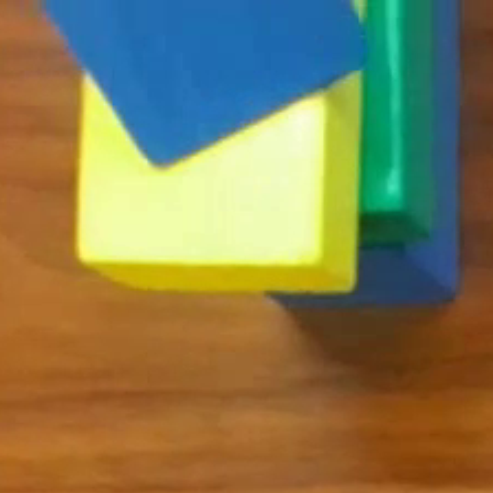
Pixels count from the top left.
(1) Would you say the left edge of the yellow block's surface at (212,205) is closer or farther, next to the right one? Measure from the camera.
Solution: Farther.
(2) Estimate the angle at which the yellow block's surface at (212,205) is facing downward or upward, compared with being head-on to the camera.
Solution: Upward by 6°.
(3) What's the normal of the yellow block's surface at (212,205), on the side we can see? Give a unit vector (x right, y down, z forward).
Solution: x=-0.36, y=-0.08, z=-0.93
